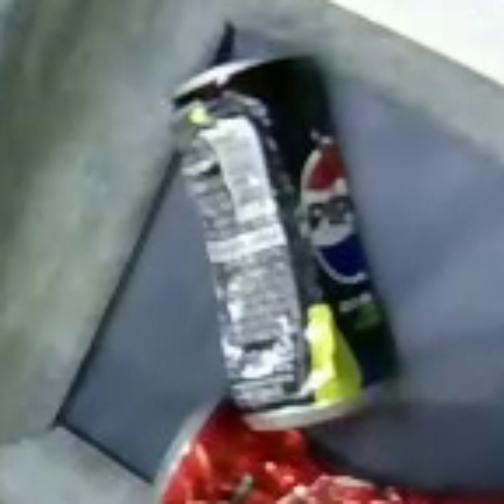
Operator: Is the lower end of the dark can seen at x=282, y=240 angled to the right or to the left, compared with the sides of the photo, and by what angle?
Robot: 14 degrees right
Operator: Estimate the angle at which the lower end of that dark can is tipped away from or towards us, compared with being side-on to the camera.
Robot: 3 degrees towards
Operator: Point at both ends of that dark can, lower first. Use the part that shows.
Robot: x=322, y=420 and x=232, y=62
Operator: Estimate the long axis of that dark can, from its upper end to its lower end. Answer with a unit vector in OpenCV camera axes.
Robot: (0.26, 0.96, -0.05)
